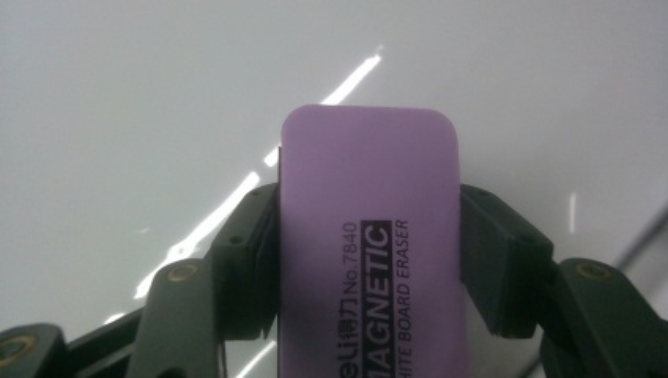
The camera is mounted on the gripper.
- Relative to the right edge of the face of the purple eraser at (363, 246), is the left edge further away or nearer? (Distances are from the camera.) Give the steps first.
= Normal (right, down, forward): [0.08, -0.16, -0.98]
Result: nearer
